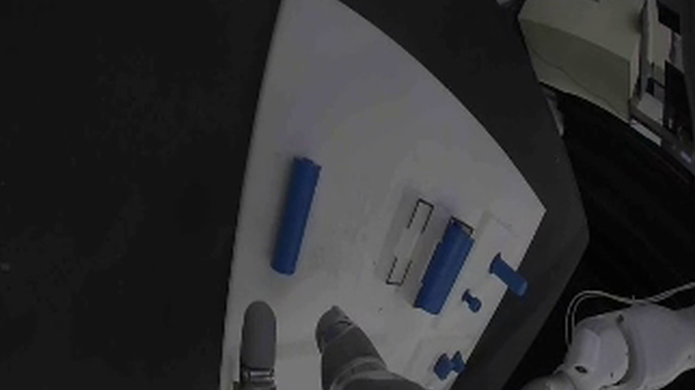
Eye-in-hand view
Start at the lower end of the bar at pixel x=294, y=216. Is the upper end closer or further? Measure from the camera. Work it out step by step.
Ends: upper x=307, y=158; lower x=281, y=273
Axis, lower to upper (right, down, forward): [0.33, -0.94, -0.11]
Result: Closer
